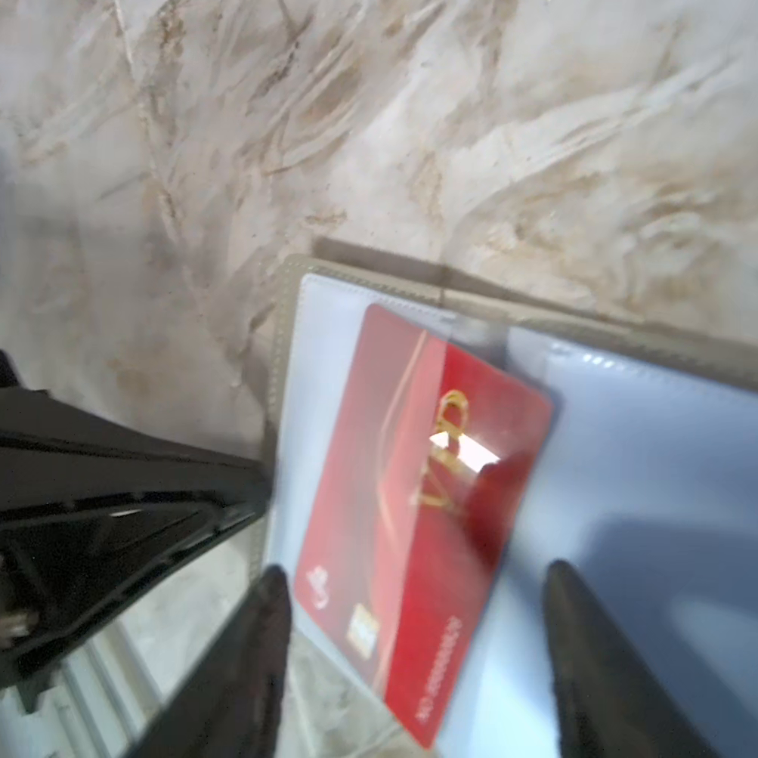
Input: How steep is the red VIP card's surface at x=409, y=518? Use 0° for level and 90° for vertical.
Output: 1°
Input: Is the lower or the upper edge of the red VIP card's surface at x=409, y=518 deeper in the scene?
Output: the lower edge
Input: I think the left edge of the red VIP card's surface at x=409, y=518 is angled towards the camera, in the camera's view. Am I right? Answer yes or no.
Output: no
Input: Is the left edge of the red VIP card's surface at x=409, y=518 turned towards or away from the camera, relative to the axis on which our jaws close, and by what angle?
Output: 38° away from the camera
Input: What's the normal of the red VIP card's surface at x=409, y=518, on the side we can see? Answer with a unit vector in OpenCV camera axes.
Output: (-0.67, 0.08, -0.74)
